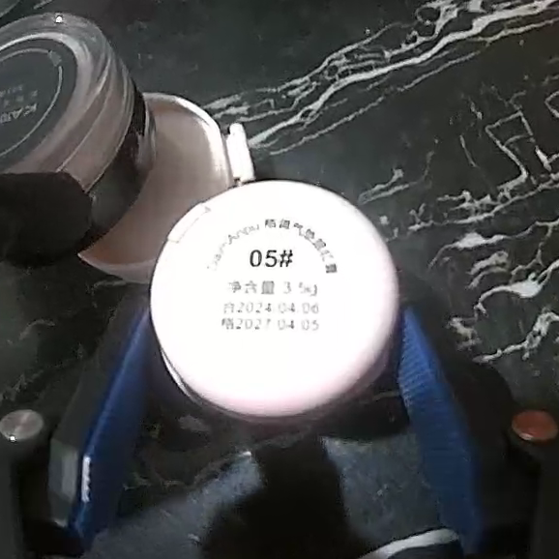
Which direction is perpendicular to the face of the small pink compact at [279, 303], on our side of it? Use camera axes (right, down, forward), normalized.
[-0.08, -0.29, -0.95]
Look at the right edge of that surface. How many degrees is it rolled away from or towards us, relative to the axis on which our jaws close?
5° towards.
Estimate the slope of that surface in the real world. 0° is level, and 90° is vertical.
7°.
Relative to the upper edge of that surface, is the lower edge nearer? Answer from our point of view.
Yes.
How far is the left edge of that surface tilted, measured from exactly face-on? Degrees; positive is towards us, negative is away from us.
-5
